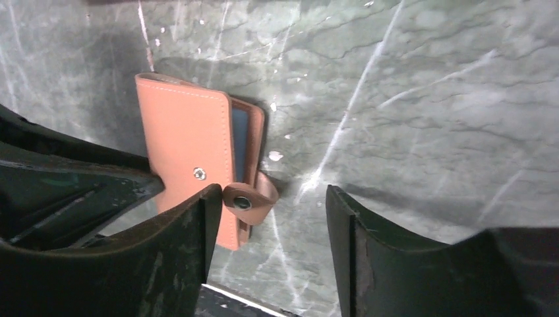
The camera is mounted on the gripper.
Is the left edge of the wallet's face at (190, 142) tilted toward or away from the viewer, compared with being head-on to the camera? Away.
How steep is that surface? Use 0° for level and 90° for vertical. 3 degrees.
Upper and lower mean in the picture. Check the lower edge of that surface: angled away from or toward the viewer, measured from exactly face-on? Away.
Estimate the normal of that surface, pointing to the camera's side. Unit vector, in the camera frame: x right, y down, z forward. (-0.48, 0.41, -0.78)
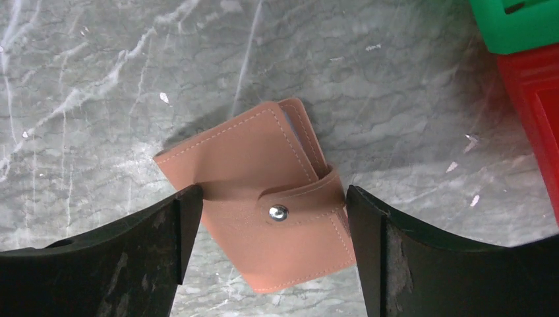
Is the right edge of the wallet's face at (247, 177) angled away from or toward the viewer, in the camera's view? Toward.
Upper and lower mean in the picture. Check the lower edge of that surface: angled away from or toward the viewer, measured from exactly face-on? Away.
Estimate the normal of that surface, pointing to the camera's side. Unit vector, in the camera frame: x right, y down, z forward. (-0.08, 0.41, -0.91)
